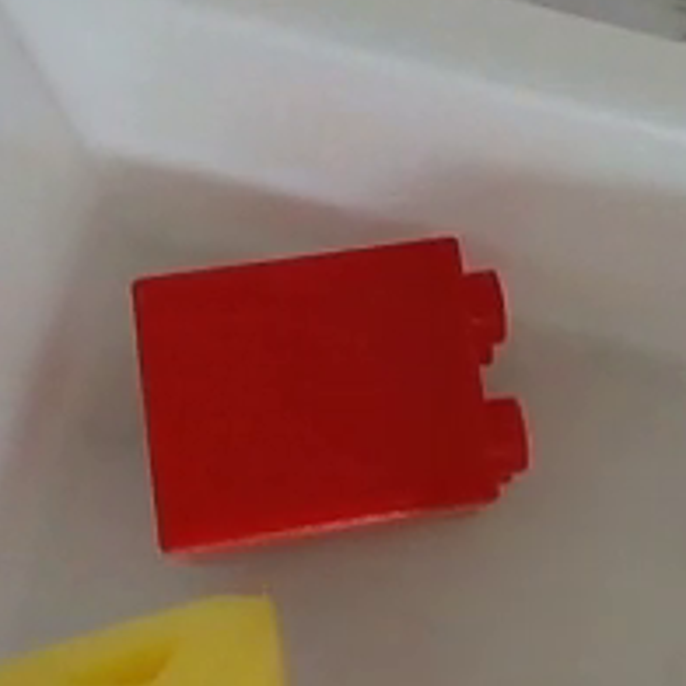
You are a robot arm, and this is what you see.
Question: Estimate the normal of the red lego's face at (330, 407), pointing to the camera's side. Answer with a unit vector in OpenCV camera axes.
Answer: (-0.01, -0.17, -0.99)

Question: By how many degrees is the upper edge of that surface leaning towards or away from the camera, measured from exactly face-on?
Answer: Away from the camera by 7 degrees.

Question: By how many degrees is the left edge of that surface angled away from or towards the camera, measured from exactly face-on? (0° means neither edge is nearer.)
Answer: Away from the camera by 1 degree.

